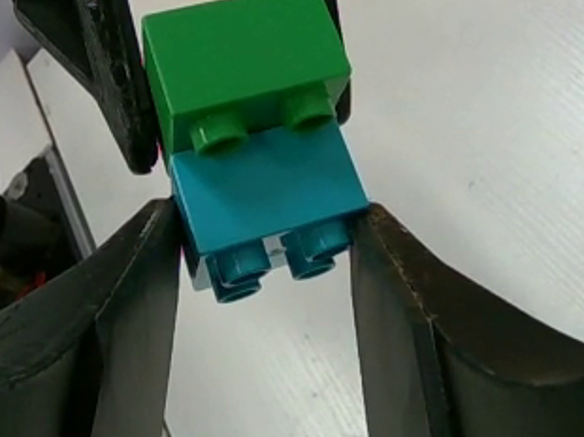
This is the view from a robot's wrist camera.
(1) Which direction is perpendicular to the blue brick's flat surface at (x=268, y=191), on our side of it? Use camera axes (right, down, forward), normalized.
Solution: x=0.12, y=-0.30, z=-0.95
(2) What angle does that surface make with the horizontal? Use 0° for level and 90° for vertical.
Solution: 41 degrees
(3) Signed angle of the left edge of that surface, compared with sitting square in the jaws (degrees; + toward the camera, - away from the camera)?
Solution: 6
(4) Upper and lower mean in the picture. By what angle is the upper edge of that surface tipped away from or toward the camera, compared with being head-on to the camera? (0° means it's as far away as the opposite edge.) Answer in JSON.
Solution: {"direction": "away", "degrees": 20}
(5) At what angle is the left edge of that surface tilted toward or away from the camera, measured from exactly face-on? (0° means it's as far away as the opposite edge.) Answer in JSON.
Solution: {"direction": "toward", "degrees": 5}
